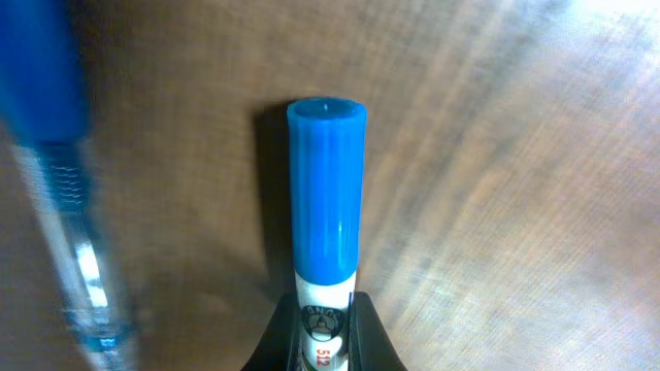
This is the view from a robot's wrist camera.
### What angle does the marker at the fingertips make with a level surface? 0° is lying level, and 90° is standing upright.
6°.

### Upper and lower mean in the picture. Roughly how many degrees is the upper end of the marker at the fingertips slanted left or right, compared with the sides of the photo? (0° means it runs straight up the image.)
0°.

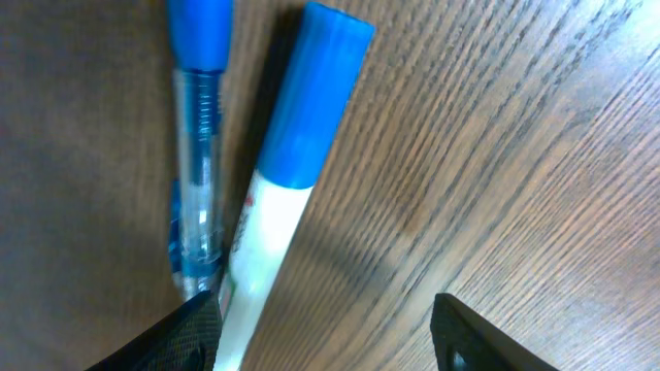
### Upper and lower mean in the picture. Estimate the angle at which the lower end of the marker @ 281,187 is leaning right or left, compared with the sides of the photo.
Left by 20°.

